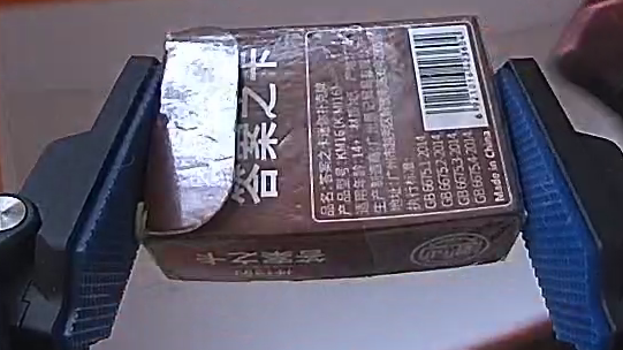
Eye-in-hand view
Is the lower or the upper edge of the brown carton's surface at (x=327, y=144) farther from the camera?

The upper edge

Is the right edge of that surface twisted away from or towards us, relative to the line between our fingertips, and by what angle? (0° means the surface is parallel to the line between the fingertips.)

Towards us by 1°

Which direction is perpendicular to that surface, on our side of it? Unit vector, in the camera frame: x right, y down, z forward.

[-0.03, -0.45, -0.89]

